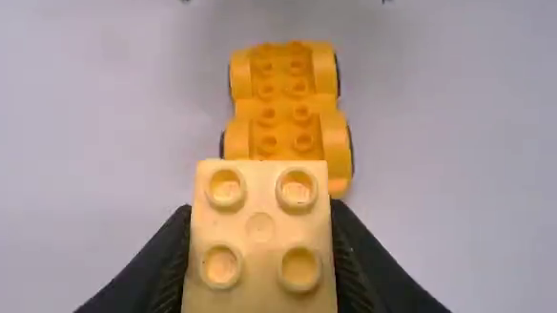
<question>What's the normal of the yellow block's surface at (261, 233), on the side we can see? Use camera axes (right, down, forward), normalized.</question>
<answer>[0.01, -0.32, -0.95]</answer>
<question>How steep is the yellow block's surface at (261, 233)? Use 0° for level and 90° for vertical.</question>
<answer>13 deg</answer>
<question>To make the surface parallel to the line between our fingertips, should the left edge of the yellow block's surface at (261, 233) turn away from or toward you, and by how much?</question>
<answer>turn it 2 deg toward me</answer>
